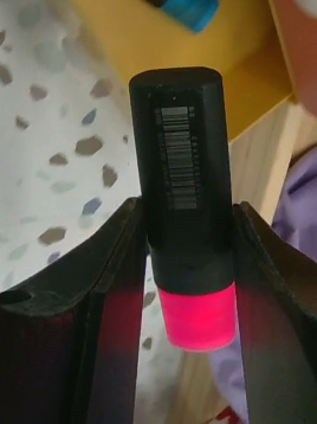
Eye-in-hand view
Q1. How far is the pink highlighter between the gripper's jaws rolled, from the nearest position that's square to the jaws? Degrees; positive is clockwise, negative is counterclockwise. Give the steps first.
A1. Ends: upper (173,68); lower (200,351)
Axis, lower to upper (right, down, forward): (-0.11, -0.89, -0.44)
Fingers: (0.05, -0.85, 0.53)
Result: -5

